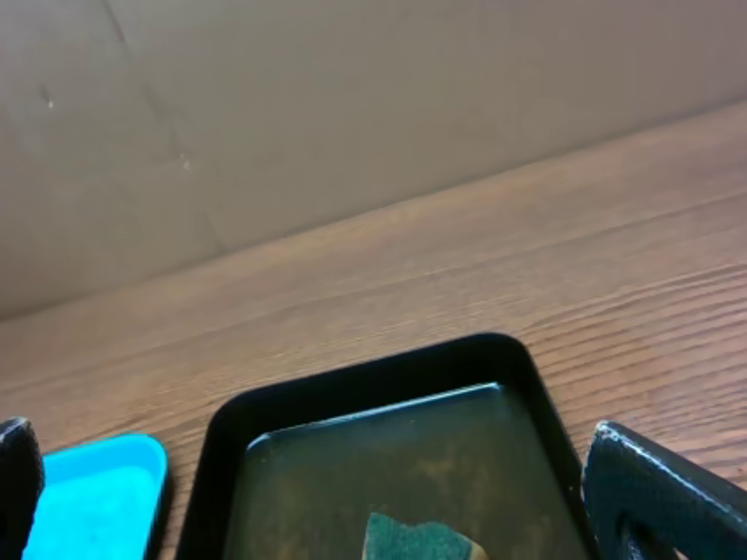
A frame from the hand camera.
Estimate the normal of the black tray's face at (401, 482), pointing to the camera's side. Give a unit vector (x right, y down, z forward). x=-0.28, y=-0.82, z=-0.51
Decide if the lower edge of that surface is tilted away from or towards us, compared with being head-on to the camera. towards
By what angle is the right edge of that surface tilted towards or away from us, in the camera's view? 18 degrees towards
